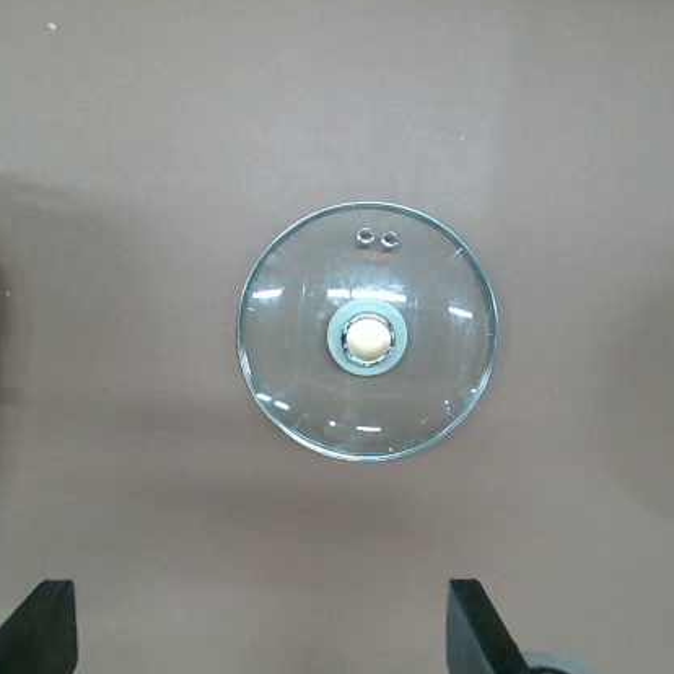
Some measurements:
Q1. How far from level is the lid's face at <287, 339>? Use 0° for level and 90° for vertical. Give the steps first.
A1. Normal (right, down, forward): (0.01, 0.11, -0.99)
Up: (0.01, 0.11, -0.99)
Result: 0 deg.

